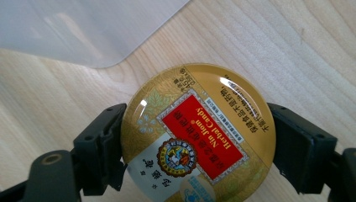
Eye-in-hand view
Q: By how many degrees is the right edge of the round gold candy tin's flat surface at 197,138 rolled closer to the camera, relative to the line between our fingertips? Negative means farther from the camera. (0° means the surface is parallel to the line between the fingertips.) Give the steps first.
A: Normal (right, down, forward): (-0.01, 0.07, -1.00)
Line between the fingertips: (1.00, 0.01, 0.01)
Result: 1
